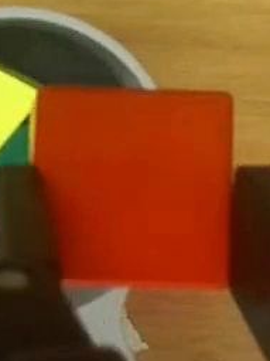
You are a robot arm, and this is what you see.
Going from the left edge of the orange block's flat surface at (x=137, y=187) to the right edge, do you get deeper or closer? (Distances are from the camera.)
Deeper.
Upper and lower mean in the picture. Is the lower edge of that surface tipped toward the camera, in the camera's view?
Yes.
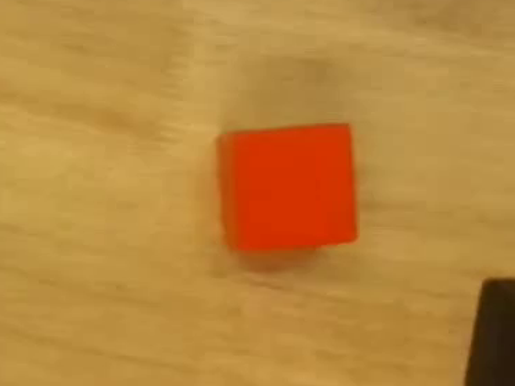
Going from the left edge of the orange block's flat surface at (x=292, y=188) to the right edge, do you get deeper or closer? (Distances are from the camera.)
Deeper.
